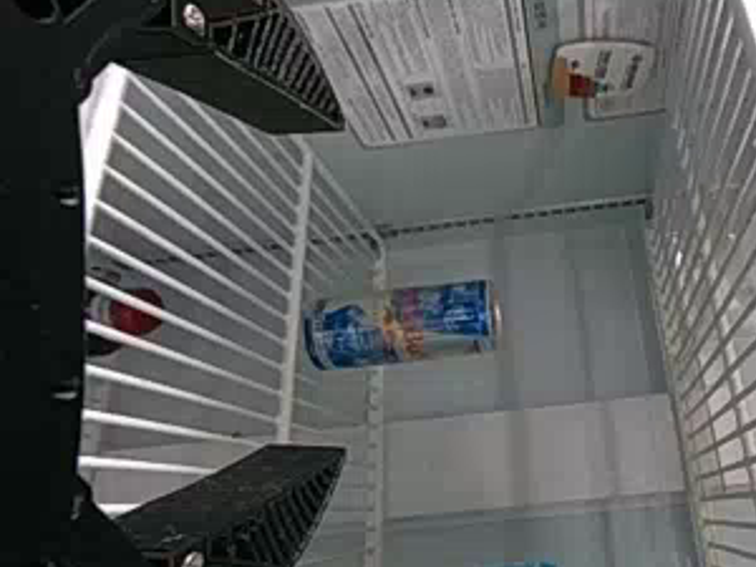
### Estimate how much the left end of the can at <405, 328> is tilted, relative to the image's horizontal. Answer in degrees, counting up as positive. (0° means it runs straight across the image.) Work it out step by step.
Ends: left <305, 338>; right <499, 318>
Result: -6

